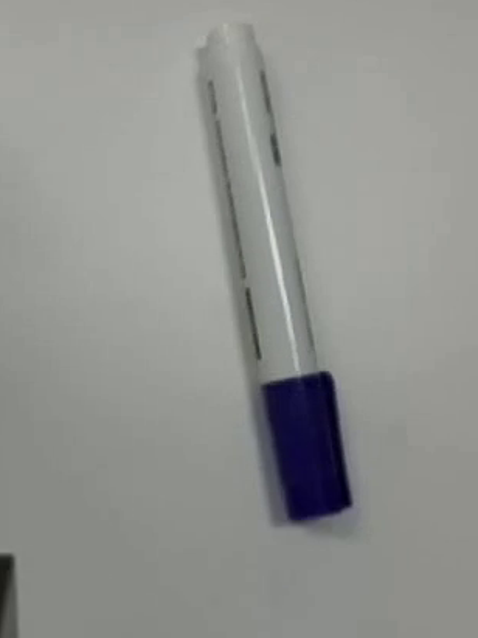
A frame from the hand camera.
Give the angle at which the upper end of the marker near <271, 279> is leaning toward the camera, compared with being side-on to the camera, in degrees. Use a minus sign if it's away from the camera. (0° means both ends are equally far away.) -11
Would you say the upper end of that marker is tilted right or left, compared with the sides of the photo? Left
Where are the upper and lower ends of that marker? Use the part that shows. <221, 26> and <318, 518>
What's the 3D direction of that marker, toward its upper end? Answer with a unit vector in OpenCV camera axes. (-0.20, -0.97, 0.15)
